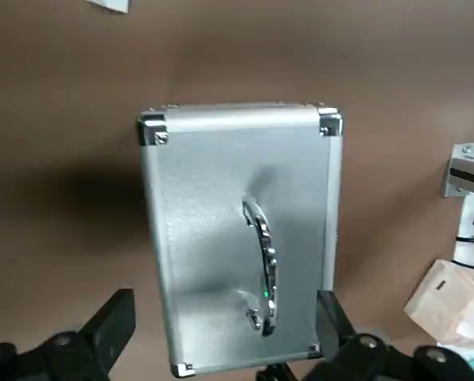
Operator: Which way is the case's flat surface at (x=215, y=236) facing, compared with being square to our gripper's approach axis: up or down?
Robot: down
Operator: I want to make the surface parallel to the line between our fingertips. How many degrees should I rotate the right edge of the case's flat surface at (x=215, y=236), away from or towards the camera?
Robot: turn it 9° towards the camera
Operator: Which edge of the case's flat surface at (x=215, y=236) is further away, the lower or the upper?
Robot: the lower edge
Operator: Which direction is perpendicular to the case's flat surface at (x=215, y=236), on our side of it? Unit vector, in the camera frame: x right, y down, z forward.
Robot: (0.12, 0.27, -0.96)
